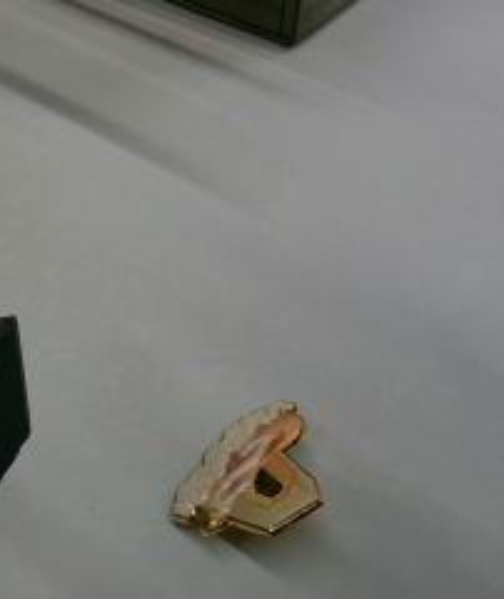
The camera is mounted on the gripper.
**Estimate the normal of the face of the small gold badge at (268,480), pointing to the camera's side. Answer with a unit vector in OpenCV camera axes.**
[-0.27, -0.76, -0.58]

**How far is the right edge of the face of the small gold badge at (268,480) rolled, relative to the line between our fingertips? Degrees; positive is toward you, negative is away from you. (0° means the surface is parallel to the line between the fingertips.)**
18

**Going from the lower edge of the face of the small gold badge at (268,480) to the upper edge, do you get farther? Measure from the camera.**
yes

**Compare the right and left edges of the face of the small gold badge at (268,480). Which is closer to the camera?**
right

